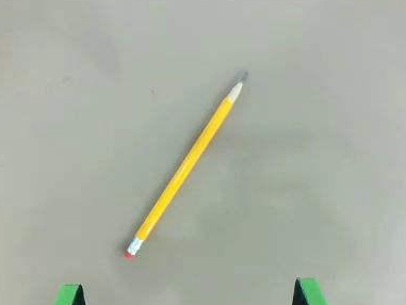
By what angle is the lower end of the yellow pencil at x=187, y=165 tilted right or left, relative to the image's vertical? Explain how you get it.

Ends: lower x=126, y=257; upper x=247, y=73
Result: Left by 33 deg

